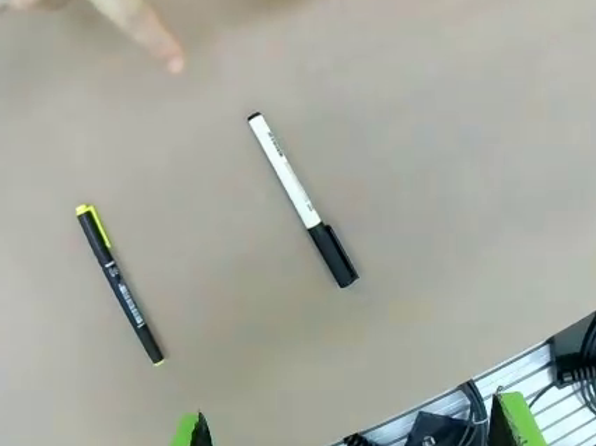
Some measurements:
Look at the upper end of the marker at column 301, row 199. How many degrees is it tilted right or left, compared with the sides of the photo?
30° left
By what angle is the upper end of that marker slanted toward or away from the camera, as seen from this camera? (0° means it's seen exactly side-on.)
3° toward the camera
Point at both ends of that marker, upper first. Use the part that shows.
column 251, row 115 and column 350, row 284
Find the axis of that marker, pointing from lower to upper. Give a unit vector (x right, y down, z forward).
x=-0.50, y=-0.86, z=-0.08
